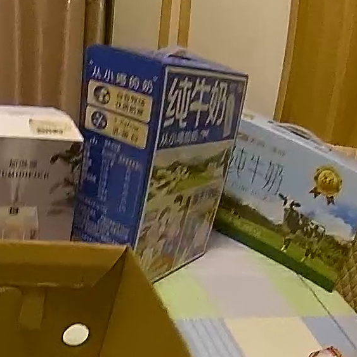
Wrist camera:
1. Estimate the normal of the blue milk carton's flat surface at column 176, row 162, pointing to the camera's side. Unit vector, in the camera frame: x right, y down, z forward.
x=0.83, y=0.35, z=-0.43
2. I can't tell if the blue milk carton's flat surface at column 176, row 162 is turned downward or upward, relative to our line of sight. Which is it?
down
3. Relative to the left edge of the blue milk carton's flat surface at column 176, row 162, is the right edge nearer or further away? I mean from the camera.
further away
